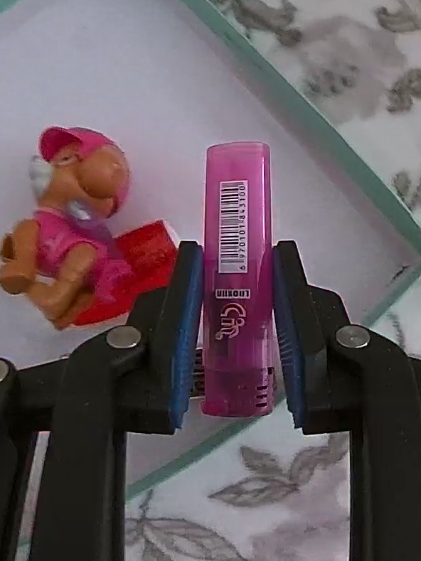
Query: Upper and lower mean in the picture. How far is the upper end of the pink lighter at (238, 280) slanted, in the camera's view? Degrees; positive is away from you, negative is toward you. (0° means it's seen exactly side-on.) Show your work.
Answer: Ends: upper (238, 142); lower (238, 416)
Axis, lower to upper (right, down, forward): x=0.01, y=-1.00, z=0.03
Result: 2
